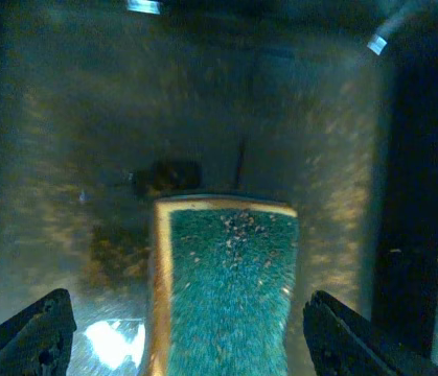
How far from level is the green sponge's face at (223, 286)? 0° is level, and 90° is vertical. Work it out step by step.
Normal (right, down, forward): [0.17, 0.00, -0.99]
Up: [0.17, 0.02, -0.99]
Result: 1°

